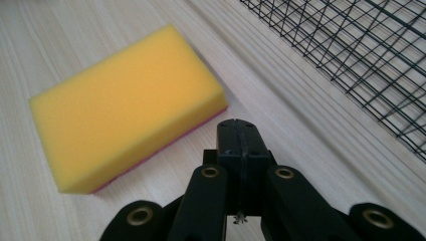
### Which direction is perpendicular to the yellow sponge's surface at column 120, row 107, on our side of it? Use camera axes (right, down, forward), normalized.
[-0.08, -0.36, -0.93]

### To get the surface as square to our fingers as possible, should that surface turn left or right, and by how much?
turn it 7° right

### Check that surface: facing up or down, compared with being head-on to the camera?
up

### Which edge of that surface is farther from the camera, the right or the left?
left

